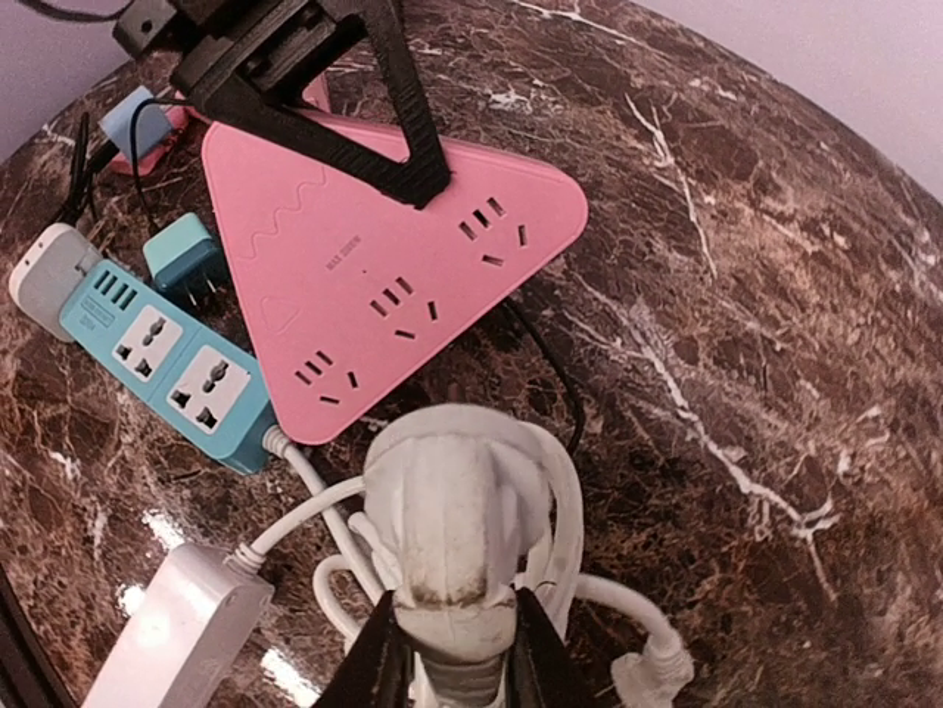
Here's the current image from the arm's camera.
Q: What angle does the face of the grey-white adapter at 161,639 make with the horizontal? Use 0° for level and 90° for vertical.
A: 1 degree
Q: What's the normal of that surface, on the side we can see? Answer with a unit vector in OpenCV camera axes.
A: x=0.02, y=-0.41, z=-0.91
